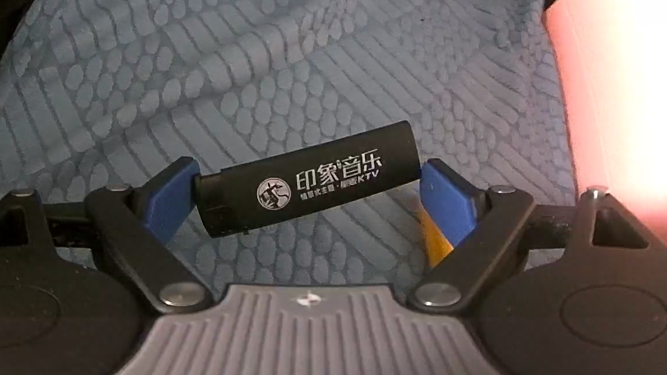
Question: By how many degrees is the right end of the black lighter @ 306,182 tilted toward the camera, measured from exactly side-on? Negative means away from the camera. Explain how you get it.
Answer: Ends: right 418,150; left 194,210
Axis, left to right (right, down, forward): x=0.95, y=-0.27, z=0.16
Result: -7

